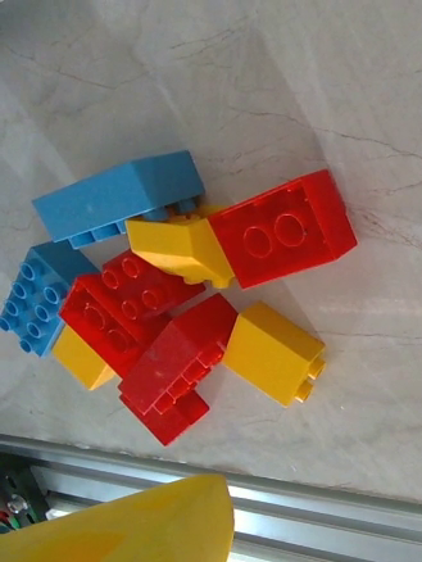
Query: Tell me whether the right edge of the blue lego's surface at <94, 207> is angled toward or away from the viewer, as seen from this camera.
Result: toward
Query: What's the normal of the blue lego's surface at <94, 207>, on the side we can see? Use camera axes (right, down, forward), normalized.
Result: x=-0.62, y=0.34, z=-0.71
